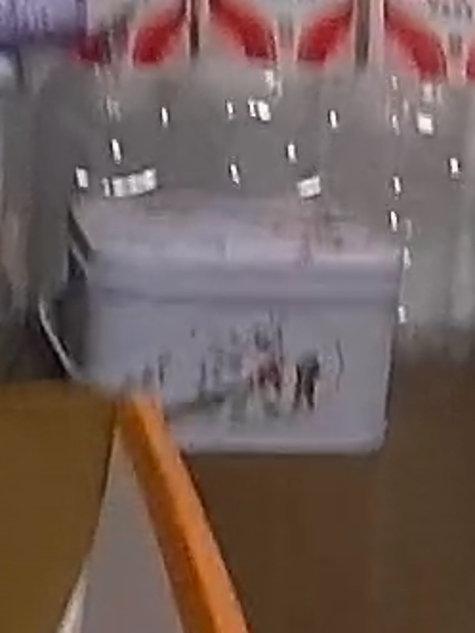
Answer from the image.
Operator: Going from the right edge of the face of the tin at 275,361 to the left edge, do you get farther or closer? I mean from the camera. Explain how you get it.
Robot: Normal (right, down, forward): x=0.31, y=0.25, z=-0.92
Result: closer
